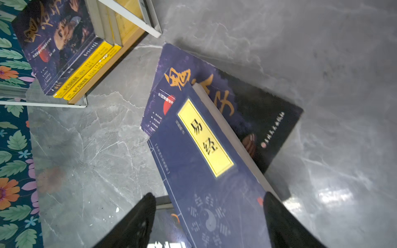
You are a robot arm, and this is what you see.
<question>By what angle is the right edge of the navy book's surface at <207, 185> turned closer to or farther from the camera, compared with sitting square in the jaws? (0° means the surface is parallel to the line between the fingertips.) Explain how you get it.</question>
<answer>Normal (right, down, forward): x=-0.59, y=0.03, z=-0.80
Line between the fingertips: x=1.00, y=0.00, z=-0.05
Result: closer to the camera by 34°</answer>
